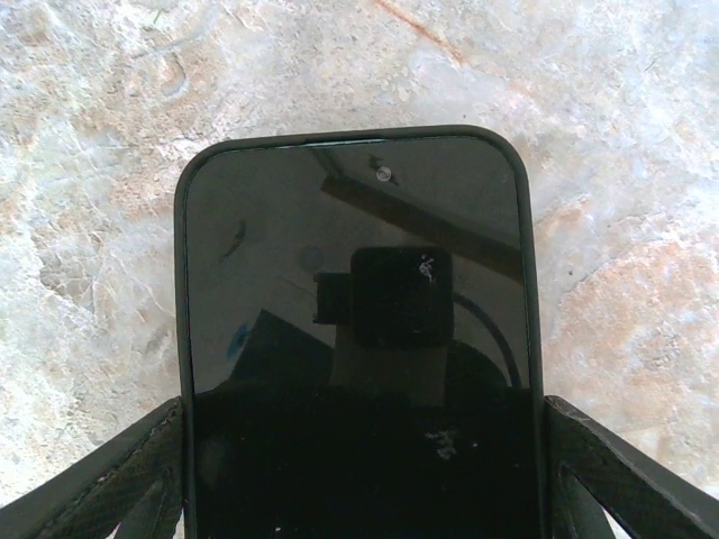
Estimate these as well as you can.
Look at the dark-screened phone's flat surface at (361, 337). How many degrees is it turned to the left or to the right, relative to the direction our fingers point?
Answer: To the right by 3 deg.
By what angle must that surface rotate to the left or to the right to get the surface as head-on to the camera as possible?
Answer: Turn it to the left by 2 deg.
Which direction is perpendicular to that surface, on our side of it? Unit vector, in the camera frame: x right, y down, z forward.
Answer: x=0.03, y=-0.06, z=-1.00
